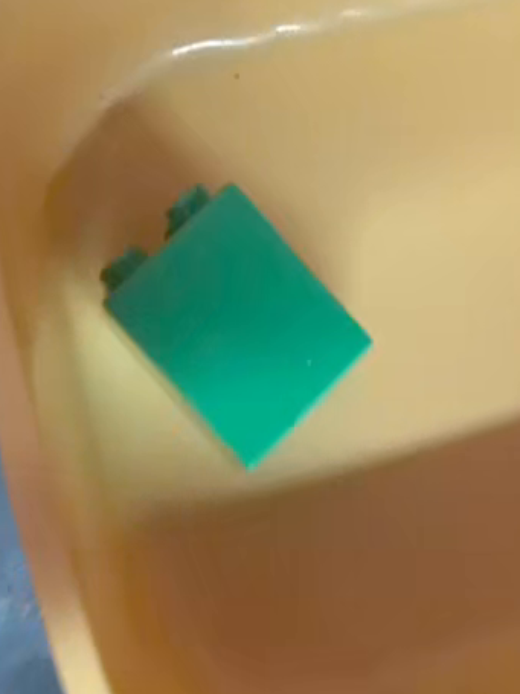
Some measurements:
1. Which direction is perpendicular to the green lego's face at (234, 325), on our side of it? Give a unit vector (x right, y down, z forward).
[0.10, -0.11, -0.99]
